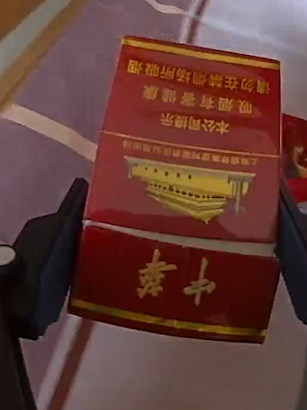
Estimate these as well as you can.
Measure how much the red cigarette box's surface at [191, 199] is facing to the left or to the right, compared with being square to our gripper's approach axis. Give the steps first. Normal (right, down, forward): x=0.00, y=-0.14, z=-0.99
Fingers: x=0.05, y=-0.54, z=0.84
Result: 3 degrees right.
